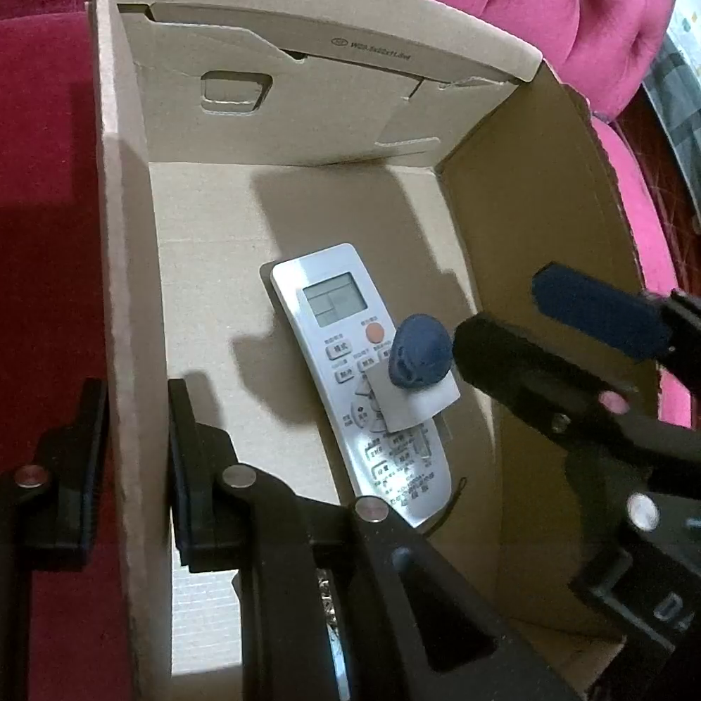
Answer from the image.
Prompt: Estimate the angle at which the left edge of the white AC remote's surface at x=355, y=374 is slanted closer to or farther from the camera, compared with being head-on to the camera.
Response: 27° closer to the camera.

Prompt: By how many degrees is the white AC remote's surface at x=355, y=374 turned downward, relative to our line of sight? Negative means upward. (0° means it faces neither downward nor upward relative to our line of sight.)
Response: -14

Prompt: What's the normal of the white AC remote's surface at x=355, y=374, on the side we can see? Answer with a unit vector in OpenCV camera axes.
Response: x=0.44, y=-0.27, z=-0.86

